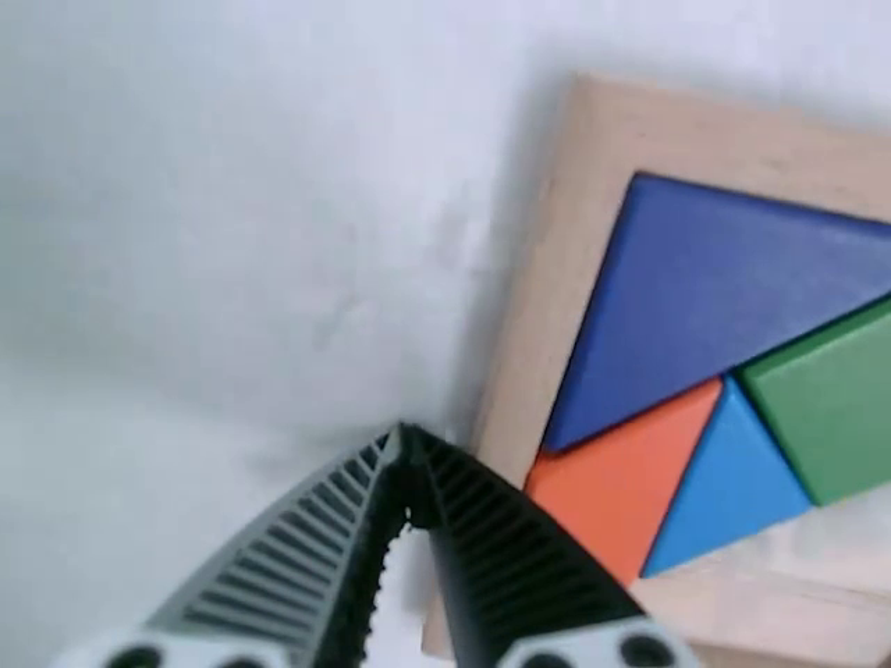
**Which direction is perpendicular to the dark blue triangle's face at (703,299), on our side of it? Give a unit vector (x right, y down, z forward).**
[-0.03, 0.51, -0.86]

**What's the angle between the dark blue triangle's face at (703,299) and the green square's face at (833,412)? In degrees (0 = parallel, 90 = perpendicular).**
1 deg

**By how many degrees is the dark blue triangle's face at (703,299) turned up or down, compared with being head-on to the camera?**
29 deg down

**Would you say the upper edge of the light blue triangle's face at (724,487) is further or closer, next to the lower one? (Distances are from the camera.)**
closer

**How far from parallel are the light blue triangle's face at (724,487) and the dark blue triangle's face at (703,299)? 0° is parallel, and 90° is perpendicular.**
1 deg

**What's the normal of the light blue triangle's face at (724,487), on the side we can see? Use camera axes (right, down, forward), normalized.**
[-0.05, 0.51, -0.86]

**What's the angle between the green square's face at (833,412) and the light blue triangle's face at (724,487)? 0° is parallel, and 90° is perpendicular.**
0 deg

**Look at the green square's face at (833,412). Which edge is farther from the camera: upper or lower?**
lower

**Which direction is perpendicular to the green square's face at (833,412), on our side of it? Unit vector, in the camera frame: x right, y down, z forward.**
[-0.05, 0.52, -0.86]

